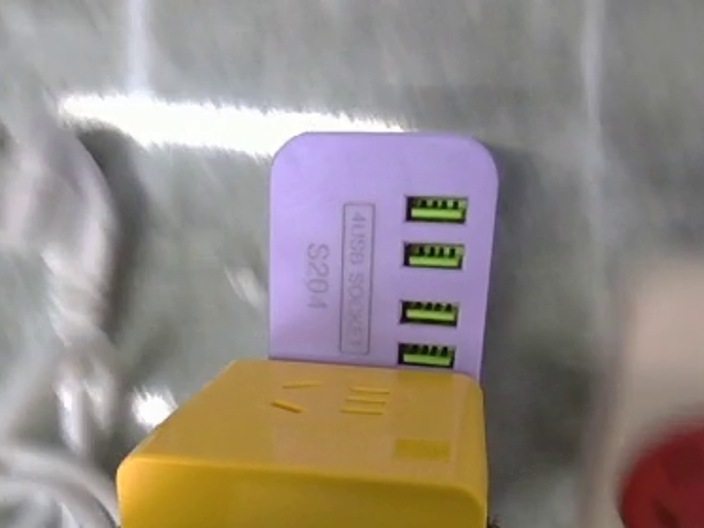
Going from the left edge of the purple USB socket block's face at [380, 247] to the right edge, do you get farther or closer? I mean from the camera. Closer
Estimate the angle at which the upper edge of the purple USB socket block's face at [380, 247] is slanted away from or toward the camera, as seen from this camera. 4° toward
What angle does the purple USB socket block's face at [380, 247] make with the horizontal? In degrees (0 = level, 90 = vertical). 1°
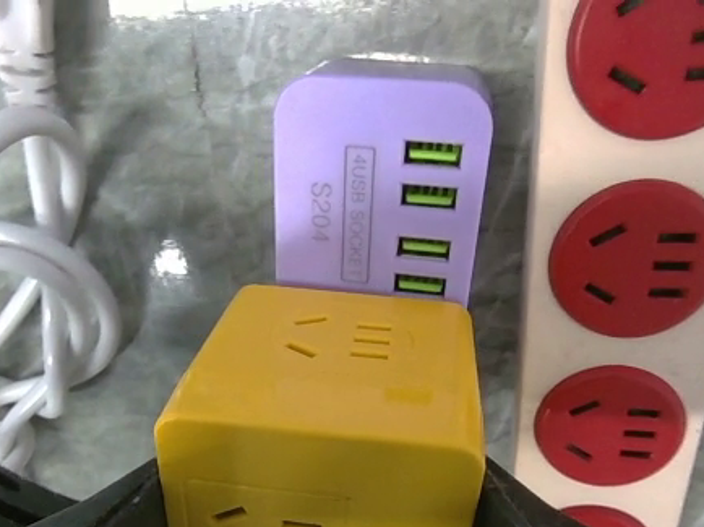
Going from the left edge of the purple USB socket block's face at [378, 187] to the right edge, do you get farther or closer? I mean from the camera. Closer
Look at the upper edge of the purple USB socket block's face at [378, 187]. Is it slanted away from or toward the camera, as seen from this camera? Toward
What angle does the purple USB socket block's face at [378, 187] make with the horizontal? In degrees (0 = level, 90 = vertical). 3°
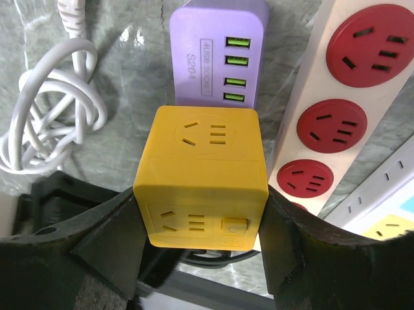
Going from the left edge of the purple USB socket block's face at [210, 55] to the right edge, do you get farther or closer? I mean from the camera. Closer
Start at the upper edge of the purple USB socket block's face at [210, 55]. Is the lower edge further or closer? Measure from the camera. Further
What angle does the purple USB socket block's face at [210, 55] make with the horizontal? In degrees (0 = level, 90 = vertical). 3°
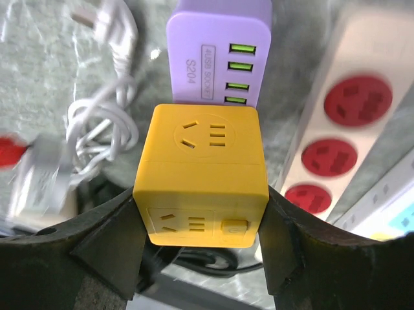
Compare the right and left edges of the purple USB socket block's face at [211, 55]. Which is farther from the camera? Left
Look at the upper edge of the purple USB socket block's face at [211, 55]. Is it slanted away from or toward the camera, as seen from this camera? Toward
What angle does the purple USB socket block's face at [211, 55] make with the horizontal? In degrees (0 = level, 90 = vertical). 14°
